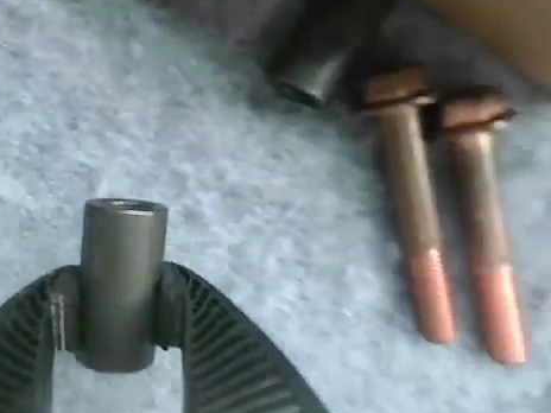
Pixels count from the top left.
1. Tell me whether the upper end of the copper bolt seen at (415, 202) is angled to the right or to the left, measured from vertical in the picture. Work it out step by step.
Ends: upper (393, 71); lower (439, 342)
Result: To the left
